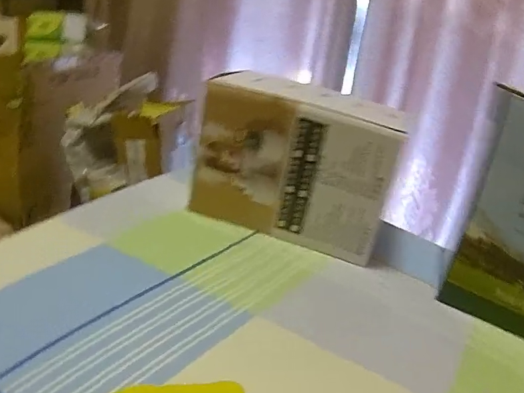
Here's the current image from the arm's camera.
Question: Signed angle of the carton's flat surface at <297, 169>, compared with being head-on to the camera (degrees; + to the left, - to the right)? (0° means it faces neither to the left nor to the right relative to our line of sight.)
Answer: 11

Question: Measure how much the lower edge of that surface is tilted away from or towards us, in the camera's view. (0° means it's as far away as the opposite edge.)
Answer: away from us by 12 degrees

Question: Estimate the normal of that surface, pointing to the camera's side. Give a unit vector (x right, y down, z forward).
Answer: x=-0.26, y=0.25, z=-0.93

